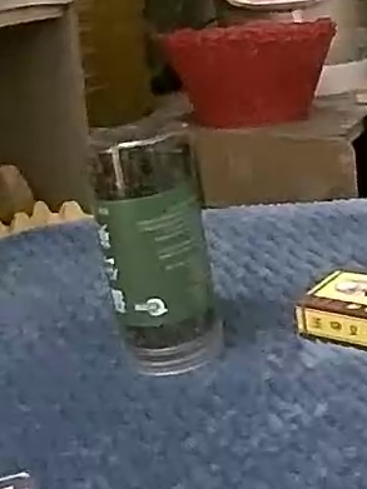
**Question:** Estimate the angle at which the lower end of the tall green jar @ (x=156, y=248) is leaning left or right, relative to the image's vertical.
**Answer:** right by 9 degrees

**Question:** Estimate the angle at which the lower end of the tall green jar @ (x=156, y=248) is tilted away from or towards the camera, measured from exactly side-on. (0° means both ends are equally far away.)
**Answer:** away by 17 degrees

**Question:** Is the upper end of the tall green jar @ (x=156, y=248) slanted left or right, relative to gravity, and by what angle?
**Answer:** left by 1 degree

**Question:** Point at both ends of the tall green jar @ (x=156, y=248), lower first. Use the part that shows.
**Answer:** (x=178, y=371) and (x=138, y=125)

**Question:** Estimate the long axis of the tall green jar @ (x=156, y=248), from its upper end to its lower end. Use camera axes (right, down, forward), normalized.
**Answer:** [0.15, 0.95, 0.29]

